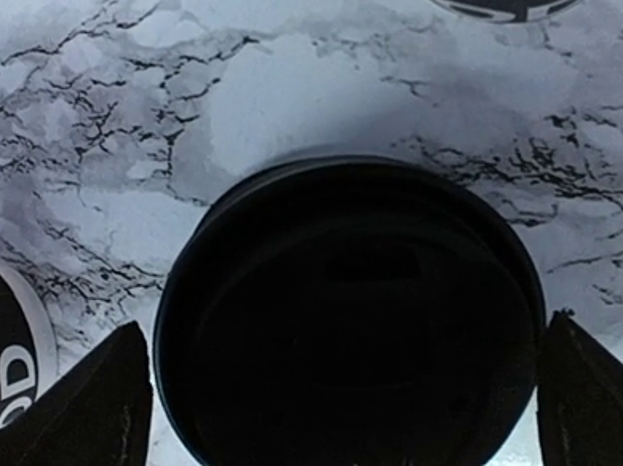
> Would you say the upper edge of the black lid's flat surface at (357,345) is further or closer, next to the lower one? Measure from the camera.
closer
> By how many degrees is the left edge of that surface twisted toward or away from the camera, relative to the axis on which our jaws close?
1 degree toward
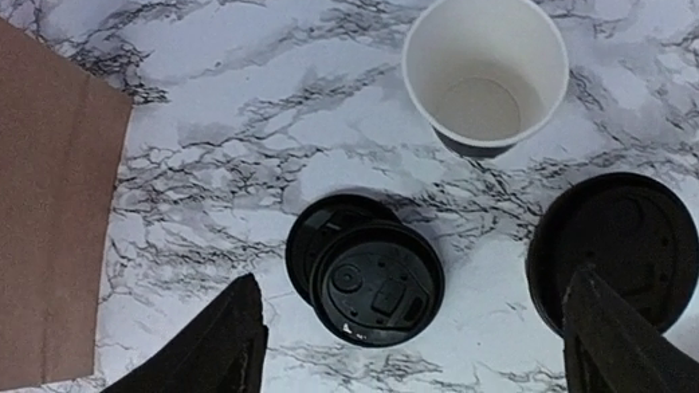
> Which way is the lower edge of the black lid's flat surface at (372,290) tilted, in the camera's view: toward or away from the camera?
away
